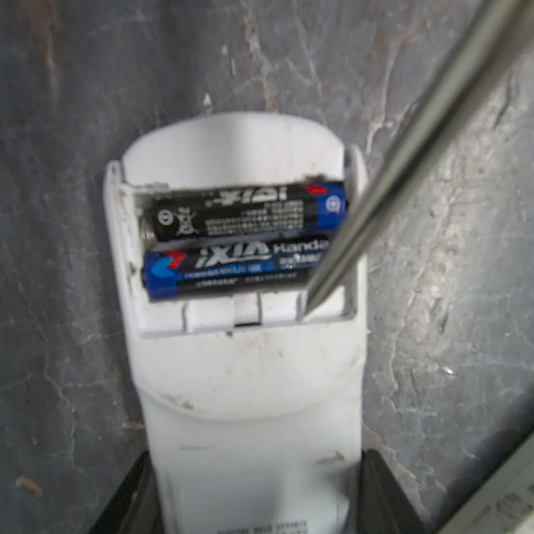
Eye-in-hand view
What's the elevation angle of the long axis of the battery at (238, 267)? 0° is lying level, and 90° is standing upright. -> 5 degrees
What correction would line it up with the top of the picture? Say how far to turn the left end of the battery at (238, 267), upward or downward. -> turn it up by 8 degrees
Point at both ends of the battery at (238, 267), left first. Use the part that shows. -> (144, 280) and (330, 254)
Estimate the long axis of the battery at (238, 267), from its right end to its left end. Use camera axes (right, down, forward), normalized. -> x=-0.99, y=0.12, z=-0.10
